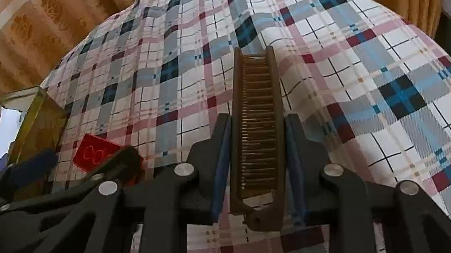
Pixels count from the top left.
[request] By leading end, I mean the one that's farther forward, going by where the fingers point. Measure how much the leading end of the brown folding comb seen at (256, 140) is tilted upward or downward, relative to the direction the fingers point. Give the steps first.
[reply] Ends: upper (254, 46); lower (258, 232)
Axis, lower to upper (right, down, forward): (0.04, -0.91, 0.42)
Fingers: (0.11, -0.51, 0.85)
Result: 34° up.
